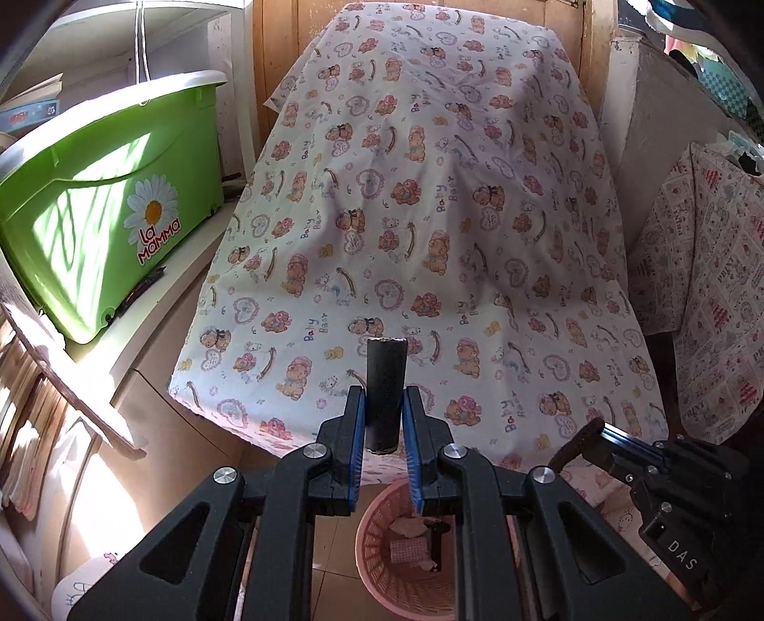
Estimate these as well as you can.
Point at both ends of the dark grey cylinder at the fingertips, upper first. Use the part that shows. [387, 338] and [382, 454]
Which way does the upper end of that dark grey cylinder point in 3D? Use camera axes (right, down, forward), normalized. [0.04, -1.00, 0.02]
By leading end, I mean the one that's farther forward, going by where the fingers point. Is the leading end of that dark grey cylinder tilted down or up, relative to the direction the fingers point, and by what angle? 75° up.
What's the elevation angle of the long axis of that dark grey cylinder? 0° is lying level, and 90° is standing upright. 45°.
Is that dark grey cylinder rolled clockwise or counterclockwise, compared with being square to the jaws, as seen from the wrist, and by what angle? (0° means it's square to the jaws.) 2° clockwise.
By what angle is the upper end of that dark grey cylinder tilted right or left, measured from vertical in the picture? 3° right.
